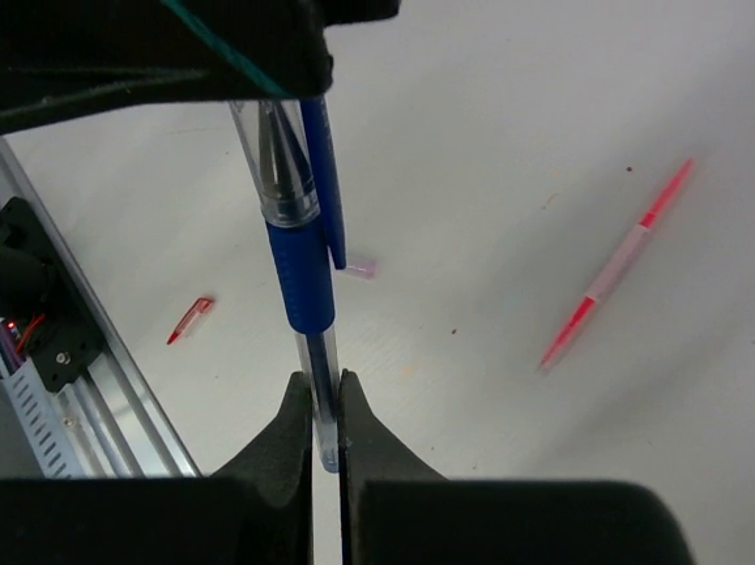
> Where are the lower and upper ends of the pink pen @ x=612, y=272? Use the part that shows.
x=541, y=369 and x=693, y=159
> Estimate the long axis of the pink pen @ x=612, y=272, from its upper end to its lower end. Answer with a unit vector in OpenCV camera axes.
(-0.56, 0.83, 0.01)
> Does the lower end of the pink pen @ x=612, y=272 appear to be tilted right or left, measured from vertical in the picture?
left
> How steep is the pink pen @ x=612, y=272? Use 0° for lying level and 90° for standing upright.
0°
